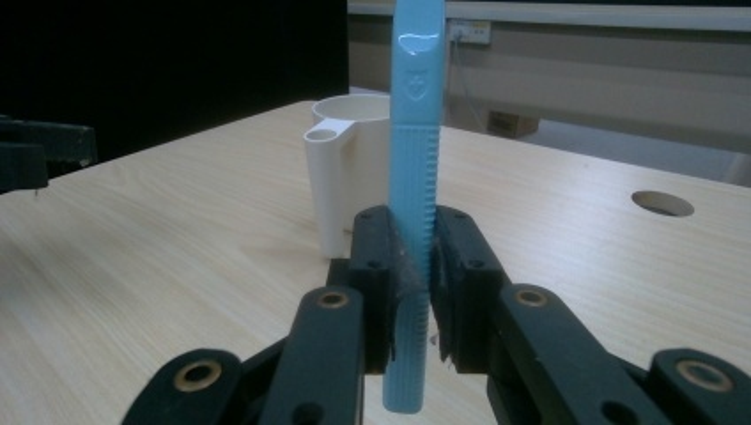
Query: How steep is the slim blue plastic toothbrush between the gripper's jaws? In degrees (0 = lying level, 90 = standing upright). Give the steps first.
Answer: Ends: upper (x=416, y=0); lower (x=411, y=413)
Axis, lower to upper (right, down, forward): [-0.02, -0.96, -0.27]
Up: [-0.02, -0.85, -0.52]
Result: 74°.
